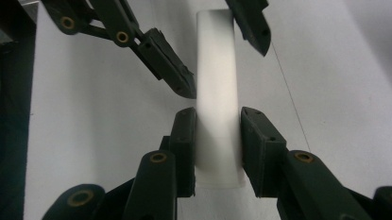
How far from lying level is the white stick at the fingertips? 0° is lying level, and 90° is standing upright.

6 deg

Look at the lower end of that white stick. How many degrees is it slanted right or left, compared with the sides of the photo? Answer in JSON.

{"direction": "right", "degrees": 3}

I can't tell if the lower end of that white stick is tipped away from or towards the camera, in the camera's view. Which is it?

towards

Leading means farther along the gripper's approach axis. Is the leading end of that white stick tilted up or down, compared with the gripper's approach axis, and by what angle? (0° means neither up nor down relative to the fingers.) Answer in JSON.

{"direction": "up", "degrees": 62}

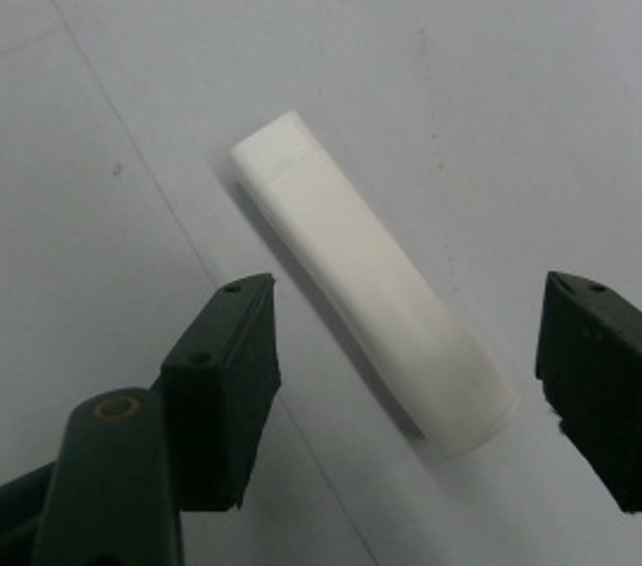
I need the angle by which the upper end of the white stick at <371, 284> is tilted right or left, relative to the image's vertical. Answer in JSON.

{"direction": "left", "degrees": 37}

